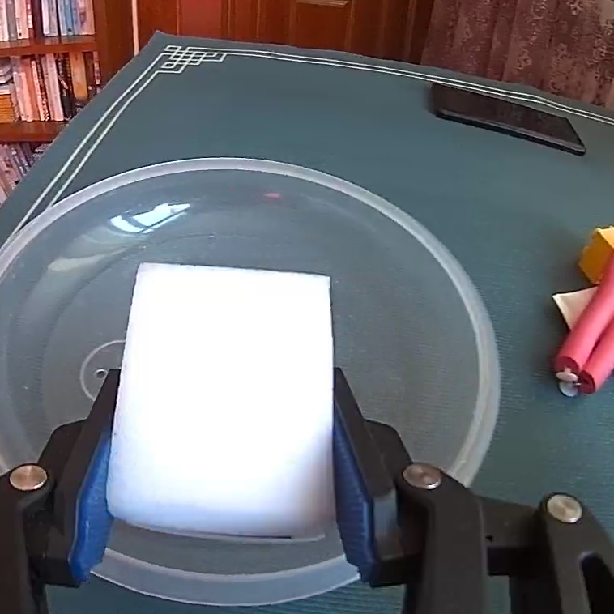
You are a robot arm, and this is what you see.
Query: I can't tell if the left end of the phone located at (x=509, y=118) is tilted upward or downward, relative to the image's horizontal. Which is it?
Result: Up.
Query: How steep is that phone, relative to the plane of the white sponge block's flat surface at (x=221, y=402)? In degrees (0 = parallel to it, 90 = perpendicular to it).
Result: 6°.
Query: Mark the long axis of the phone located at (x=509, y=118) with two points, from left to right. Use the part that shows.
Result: (x=429, y=98) and (x=587, y=142)
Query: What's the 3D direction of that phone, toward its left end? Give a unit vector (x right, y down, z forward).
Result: [-0.98, -0.22, 0.03]
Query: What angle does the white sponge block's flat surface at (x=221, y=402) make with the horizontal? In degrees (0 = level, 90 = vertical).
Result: 15°.
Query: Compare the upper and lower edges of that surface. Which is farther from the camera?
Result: Upper.
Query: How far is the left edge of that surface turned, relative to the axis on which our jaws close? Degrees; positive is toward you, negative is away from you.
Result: 1
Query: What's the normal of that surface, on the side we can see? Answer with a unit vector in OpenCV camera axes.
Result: [0.18, -0.45, -0.87]
